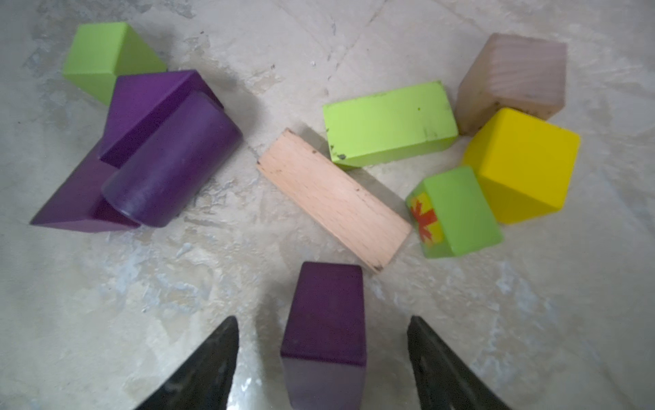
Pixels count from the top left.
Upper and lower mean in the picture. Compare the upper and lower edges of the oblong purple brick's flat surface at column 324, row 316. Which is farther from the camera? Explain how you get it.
Normal (right, down, forward): x=-0.02, y=-0.85, z=-0.52
Result: The upper edge.
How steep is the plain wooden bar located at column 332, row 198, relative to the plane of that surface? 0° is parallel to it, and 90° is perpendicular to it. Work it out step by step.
Ends: right column 396, row 252; left column 269, row 144
Axis, left to right (right, down, forward): x=0.76, y=0.61, z=-0.21
Other normal: x=-0.02, y=-0.85, z=-0.52
Result: 26°.
